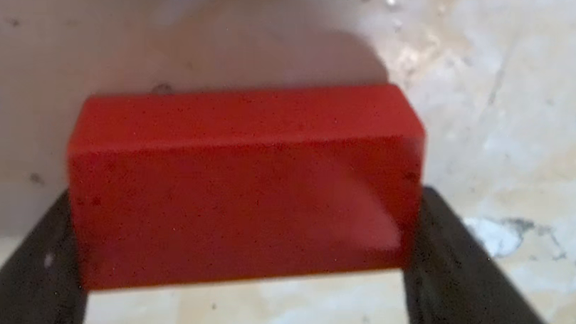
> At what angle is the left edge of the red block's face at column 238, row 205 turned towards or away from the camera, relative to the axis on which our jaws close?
4° towards the camera.
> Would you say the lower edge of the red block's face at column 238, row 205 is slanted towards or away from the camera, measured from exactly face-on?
Away from the camera.
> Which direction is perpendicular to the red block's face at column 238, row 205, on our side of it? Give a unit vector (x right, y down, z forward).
x=0.14, y=0.62, z=-0.77
